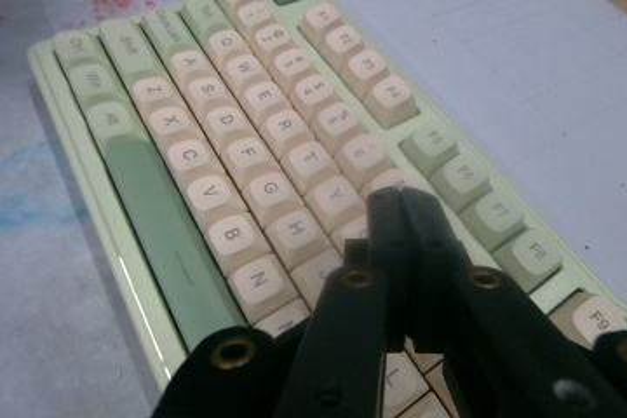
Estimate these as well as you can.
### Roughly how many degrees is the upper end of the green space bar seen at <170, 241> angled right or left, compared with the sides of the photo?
25 degrees left

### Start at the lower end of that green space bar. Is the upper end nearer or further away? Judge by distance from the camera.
further away

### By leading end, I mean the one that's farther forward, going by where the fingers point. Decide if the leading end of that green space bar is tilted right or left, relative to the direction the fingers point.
left

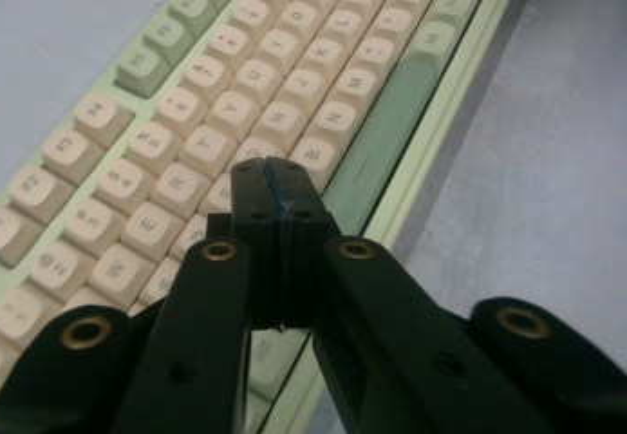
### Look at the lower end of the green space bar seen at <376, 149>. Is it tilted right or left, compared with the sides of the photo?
left

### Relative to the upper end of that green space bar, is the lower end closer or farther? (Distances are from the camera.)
closer

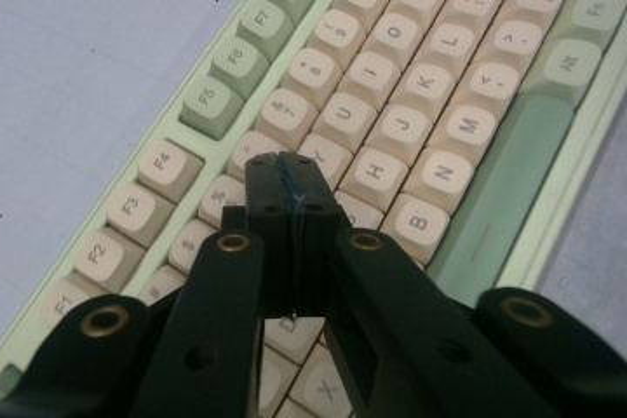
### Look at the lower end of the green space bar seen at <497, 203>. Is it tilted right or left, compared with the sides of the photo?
left

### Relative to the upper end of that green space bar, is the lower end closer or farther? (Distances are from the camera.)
closer

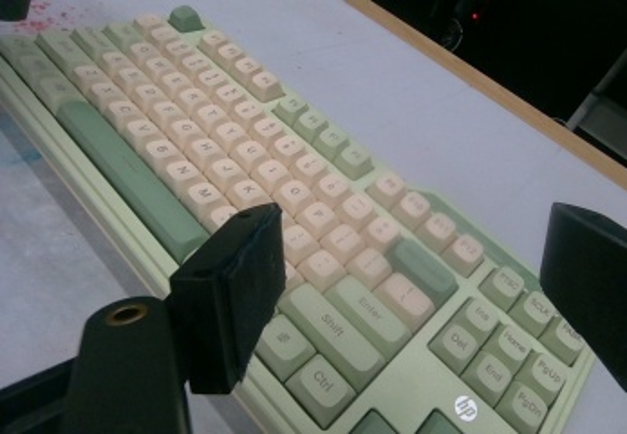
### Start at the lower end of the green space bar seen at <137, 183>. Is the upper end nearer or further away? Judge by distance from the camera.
further away

